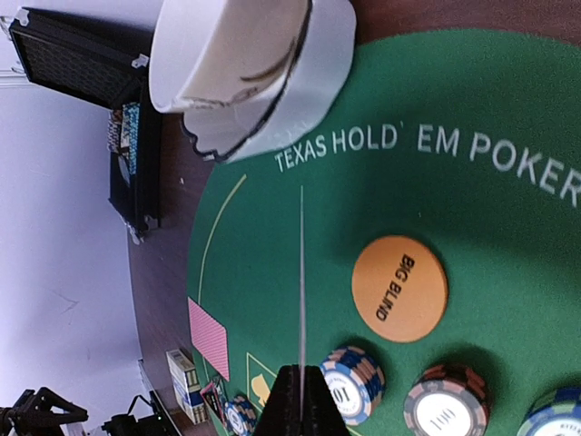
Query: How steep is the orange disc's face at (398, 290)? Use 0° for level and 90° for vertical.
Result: 0°
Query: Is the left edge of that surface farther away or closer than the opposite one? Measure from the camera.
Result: farther away
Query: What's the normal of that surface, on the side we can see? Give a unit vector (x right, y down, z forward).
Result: [-0.76, 0.06, -0.65]
